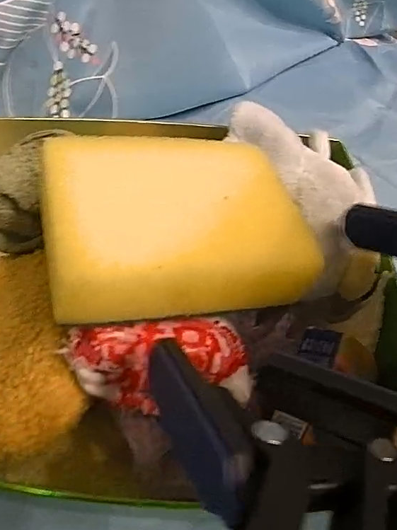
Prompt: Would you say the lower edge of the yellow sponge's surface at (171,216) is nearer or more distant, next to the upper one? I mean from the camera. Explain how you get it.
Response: Normal (right, down, forward): (0.36, -0.51, -0.78)
Result: nearer

